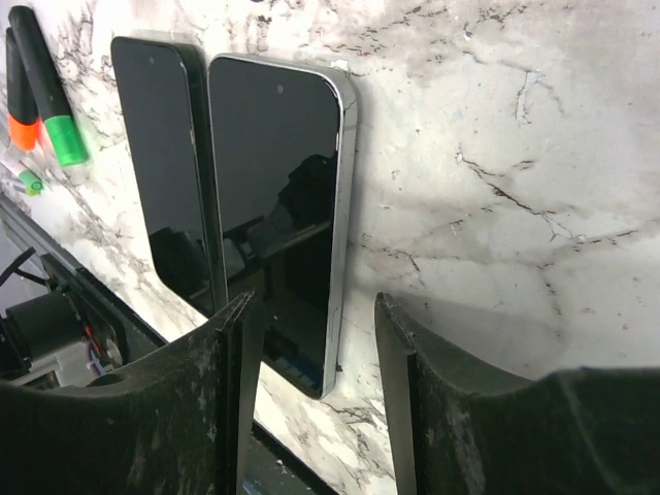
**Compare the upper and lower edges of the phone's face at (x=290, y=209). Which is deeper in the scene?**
lower

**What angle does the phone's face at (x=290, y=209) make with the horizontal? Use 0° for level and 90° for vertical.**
1 deg

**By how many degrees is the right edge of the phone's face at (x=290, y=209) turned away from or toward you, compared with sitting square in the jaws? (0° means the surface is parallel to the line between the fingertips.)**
toward by 41 deg

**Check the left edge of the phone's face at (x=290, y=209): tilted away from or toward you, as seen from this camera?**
away

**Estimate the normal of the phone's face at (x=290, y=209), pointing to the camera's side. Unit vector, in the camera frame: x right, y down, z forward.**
(-0.66, 0.34, -0.67)

